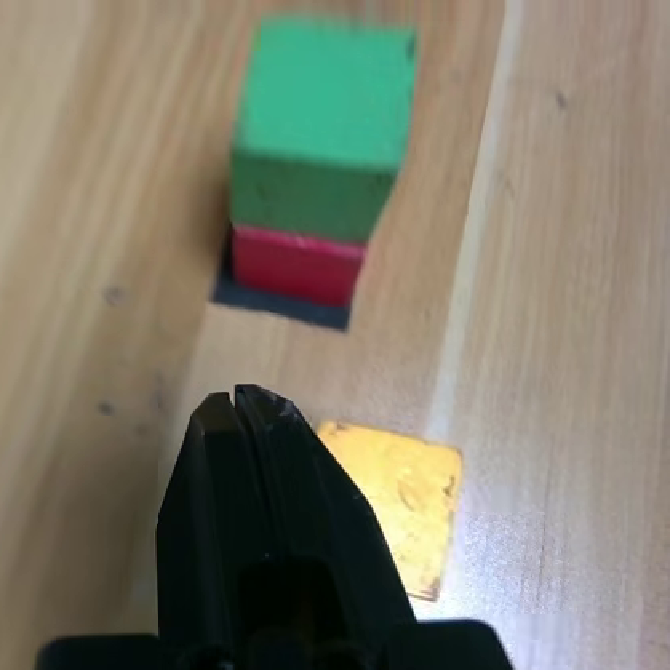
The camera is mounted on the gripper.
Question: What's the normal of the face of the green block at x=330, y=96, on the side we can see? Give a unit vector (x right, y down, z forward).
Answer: x=0.16, y=-0.32, z=-0.93

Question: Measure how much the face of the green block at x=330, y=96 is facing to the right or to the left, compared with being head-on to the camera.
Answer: right by 9°

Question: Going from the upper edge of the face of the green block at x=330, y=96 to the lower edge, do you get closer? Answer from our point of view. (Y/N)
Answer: Y

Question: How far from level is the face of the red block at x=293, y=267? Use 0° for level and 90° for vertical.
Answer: 90°

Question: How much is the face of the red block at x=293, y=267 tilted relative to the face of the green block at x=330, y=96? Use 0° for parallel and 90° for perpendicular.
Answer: 88°

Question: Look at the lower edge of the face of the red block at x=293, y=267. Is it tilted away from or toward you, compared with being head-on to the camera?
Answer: away

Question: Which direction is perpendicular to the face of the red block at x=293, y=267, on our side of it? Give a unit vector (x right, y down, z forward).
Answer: x=-0.17, y=0.91, z=-0.37

